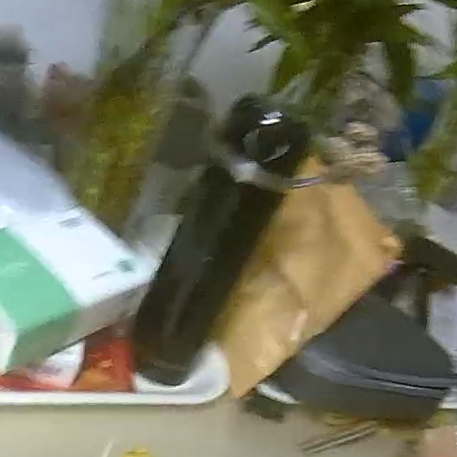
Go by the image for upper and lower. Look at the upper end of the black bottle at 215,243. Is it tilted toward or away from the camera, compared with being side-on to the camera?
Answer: Toward
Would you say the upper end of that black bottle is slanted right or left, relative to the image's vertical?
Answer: Right
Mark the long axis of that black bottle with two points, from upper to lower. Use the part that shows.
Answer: 279,108 and 146,378
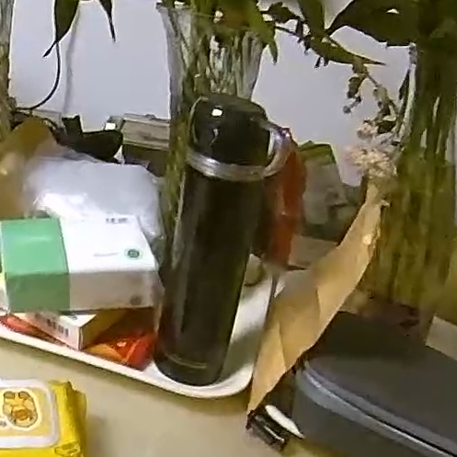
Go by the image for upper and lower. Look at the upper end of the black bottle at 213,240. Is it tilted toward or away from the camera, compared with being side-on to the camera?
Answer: Toward
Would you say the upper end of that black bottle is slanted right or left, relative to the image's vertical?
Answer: Right
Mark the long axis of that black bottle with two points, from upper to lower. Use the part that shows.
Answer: 238,98 and 178,381
